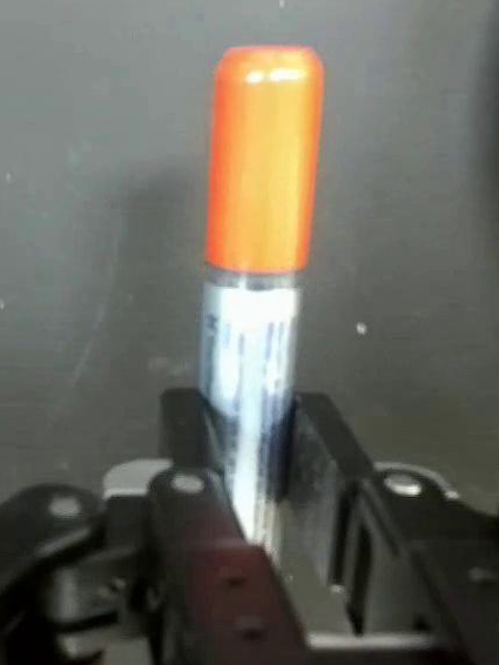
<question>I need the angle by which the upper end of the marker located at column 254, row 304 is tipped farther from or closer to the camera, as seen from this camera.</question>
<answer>Closer by 13°.</answer>
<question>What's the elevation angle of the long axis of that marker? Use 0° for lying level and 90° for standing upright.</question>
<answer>3°.</answer>
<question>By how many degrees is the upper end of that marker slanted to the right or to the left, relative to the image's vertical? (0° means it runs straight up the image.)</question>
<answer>Right by 3°.</answer>
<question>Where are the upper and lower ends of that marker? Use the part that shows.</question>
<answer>column 265, row 47 and column 243, row 551</answer>
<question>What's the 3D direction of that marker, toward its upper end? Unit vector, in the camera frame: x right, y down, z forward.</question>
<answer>x=0.04, y=-0.97, z=-0.24</answer>
